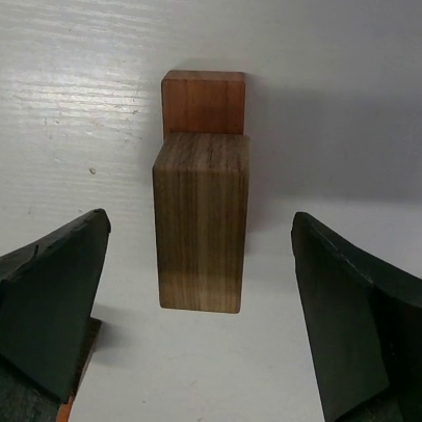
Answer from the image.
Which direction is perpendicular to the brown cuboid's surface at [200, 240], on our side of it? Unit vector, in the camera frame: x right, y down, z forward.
(-0.06, 0.53, -0.84)

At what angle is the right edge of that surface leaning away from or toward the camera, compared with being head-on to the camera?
toward the camera by 6 deg

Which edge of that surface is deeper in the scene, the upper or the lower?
the lower edge

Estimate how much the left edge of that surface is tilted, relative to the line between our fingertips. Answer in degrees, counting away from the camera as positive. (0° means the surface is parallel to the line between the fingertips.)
3

